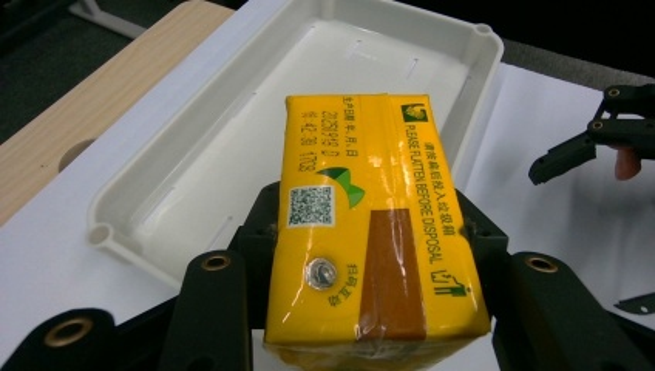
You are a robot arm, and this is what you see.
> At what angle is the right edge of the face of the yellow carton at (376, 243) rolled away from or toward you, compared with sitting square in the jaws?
Away by 3°
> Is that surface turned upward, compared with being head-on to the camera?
Yep
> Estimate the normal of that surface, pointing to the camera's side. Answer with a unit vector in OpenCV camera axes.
x=0.05, y=-0.49, z=-0.87
